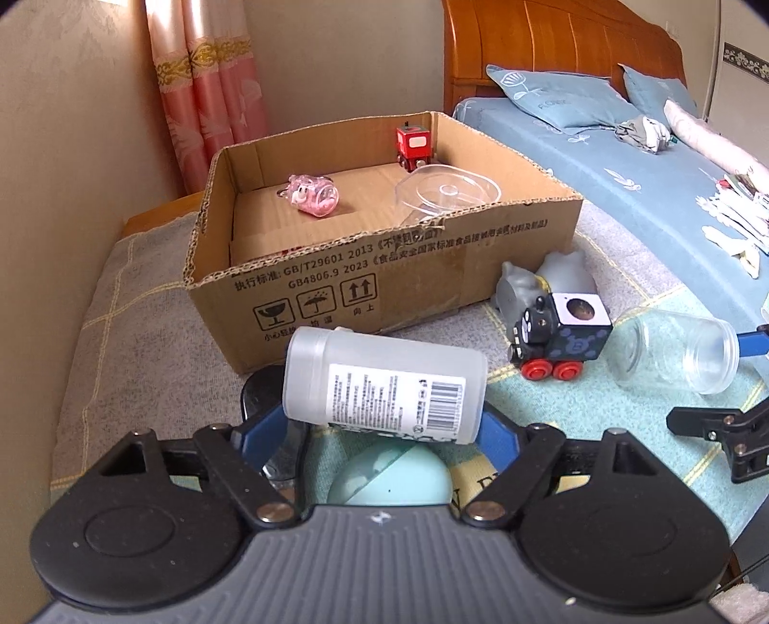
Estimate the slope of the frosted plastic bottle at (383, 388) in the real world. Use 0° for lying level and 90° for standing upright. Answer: 3 degrees.
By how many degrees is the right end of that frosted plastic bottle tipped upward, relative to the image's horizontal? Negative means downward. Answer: -8
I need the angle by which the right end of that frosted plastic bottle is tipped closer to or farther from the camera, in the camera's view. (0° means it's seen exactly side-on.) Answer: 4 degrees closer to the camera.
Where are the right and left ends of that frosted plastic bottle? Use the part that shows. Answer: (484, 399) and (283, 372)
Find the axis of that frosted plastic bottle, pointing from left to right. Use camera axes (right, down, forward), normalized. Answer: (0.99, 0.12, -0.08)
